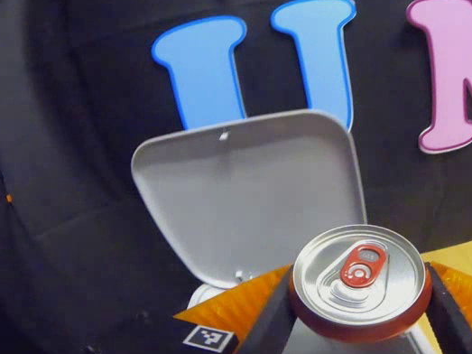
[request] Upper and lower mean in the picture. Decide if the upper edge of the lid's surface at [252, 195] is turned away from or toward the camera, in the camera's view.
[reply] toward
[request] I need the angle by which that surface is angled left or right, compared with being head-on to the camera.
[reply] left by 7 degrees
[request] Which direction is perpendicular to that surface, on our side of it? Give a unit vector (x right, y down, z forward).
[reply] x=-0.17, y=0.49, z=-0.85
